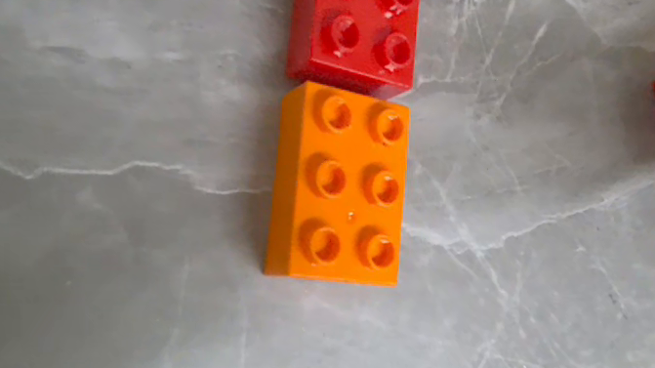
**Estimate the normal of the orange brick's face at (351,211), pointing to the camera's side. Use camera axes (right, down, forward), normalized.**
x=0.39, y=-0.12, z=-0.91

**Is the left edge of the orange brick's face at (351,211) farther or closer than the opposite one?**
Closer

